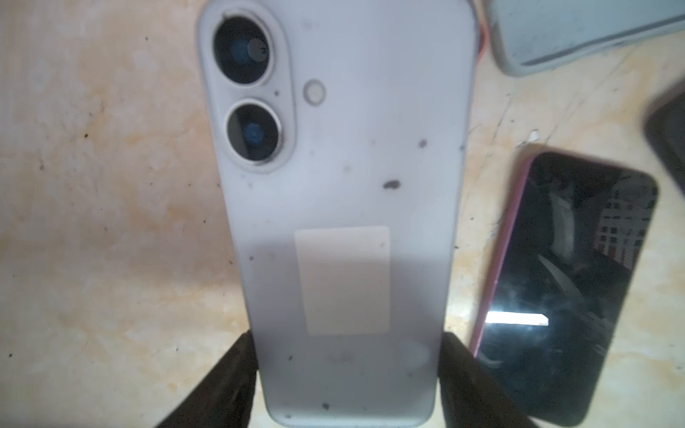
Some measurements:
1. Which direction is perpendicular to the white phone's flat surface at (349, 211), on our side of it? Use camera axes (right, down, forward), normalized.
(-0.03, 0.33, -0.94)
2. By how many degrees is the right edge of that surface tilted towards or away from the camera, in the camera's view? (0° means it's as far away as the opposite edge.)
0°.
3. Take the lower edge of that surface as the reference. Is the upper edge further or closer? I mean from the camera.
Closer.
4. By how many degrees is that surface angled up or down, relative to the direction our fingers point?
Up by 8°.
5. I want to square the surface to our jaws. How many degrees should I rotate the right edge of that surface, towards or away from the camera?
Turn it away from the camera by 2°.
